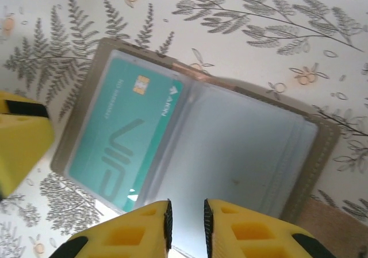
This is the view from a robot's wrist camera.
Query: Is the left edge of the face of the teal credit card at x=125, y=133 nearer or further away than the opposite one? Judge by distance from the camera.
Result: further away
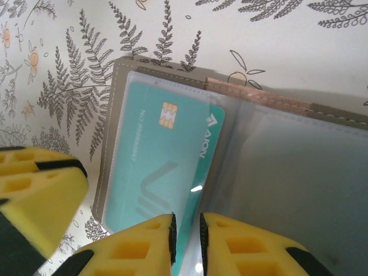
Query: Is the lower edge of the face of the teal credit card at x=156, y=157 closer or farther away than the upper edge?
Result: farther away
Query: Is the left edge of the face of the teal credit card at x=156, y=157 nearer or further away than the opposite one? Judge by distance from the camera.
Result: further away
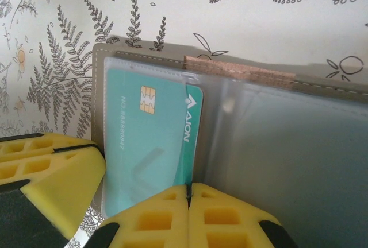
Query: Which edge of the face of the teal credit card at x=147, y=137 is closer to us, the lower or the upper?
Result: the upper edge
